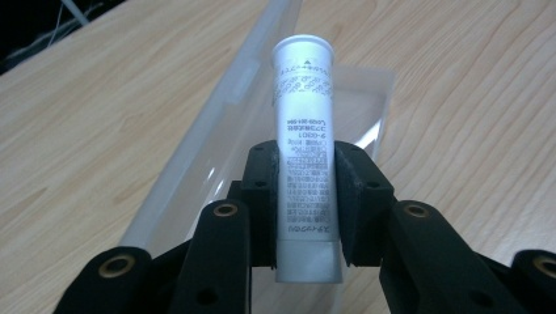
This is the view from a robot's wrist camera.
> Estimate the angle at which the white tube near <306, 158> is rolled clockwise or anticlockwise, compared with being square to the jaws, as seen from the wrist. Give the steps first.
Ends: upper <297, 35>; lower <314, 283>
Axis, lower to upper (right, down, forward): x=-0.03, y=-0.93, z=0.36
Fingers: x=0.00, y=-0.30, z=0.95
Result: anticlockwise by 2 deg
